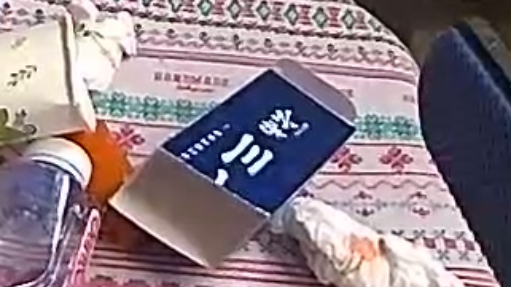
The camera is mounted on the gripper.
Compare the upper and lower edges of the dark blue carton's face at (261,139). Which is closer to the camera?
Lower.
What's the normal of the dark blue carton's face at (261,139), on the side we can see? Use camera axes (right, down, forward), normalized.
[0.41, -0.73, -0.54]
